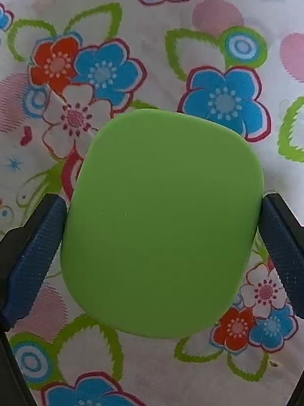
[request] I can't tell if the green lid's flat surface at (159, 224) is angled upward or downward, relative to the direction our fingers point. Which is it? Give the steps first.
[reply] Normal (right, down, forward): [-0.05, -0.01, -1.00]
Fingers: [0.03, -0.51, 0.86]
Result: Upward
